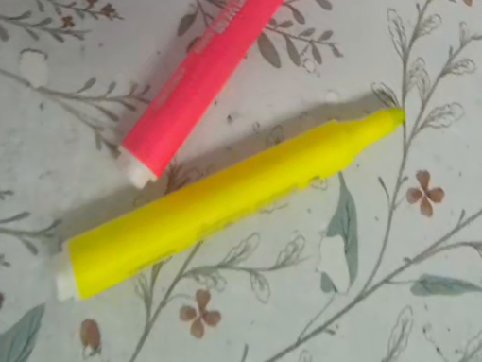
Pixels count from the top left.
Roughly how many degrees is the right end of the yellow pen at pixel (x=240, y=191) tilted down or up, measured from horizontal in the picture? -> 26 deg up
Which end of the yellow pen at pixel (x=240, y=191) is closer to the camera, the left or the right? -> left
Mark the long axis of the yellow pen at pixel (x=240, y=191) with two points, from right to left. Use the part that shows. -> (x=403, y=111) and (x=56, y=280)
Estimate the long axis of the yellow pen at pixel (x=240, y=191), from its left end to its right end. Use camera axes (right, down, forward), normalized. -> x=0.90, y=-0.37, z=0.23
